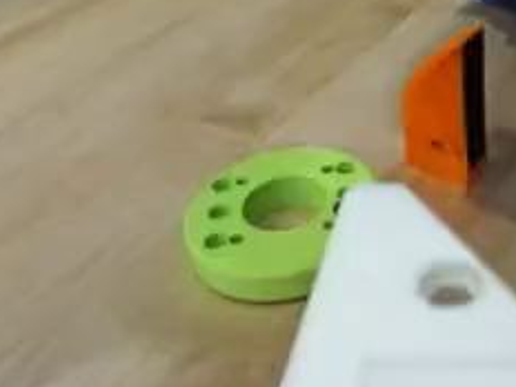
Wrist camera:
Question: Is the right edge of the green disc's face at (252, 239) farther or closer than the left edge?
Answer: Closer.

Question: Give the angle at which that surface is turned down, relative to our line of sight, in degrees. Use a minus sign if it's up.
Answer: -46

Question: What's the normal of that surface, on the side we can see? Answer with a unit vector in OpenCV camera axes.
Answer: [-0.18, -0.75, -0.64]

